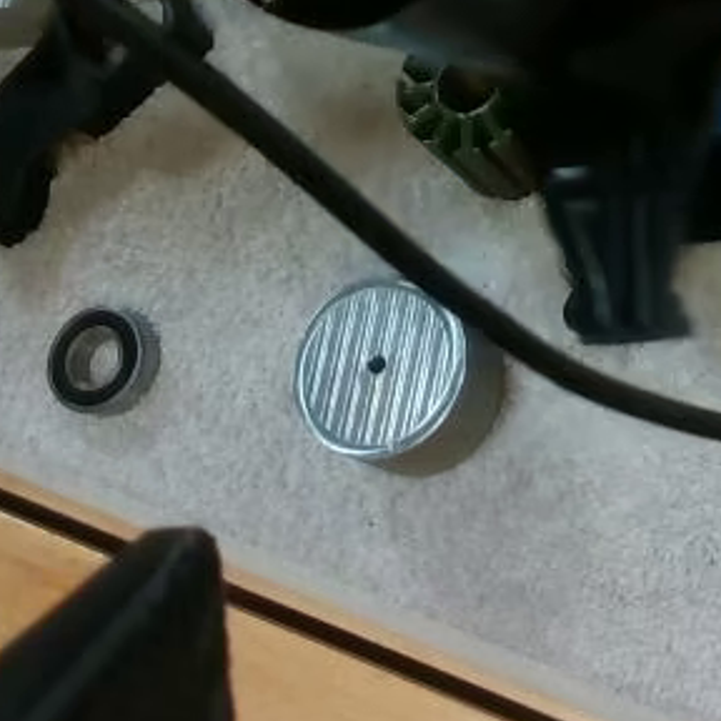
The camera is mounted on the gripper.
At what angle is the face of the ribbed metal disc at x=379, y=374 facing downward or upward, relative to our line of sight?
12 degrees up
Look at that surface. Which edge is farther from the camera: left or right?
Left
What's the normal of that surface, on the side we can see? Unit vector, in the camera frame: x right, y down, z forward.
[-0.41, -0.20, -0.89]
